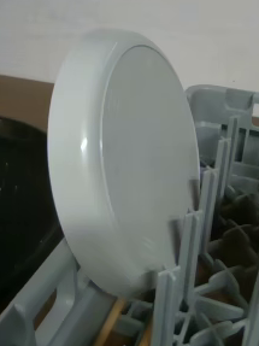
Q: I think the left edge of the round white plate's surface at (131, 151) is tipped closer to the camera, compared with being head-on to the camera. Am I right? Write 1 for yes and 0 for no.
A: 1
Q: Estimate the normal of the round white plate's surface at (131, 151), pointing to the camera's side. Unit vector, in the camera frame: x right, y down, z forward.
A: (0.87, -0.03, -0.48)
